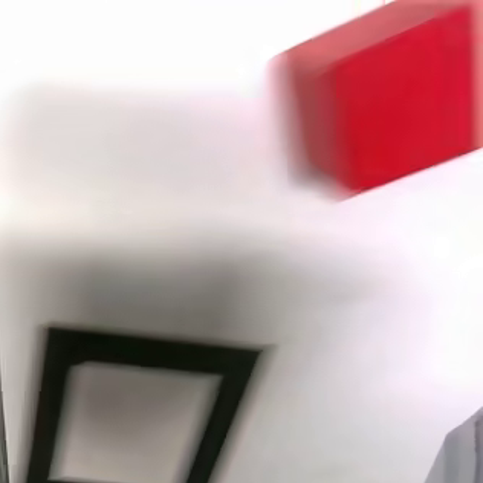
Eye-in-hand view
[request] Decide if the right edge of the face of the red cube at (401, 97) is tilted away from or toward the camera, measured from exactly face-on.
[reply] away from the camera
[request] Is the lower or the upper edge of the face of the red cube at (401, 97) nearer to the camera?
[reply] the upper edge
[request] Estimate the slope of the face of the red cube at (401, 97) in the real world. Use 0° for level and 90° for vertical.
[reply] 4°
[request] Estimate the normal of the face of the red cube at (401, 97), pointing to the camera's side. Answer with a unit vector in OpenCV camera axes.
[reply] x=0.21, y=0.34, z=-0.92
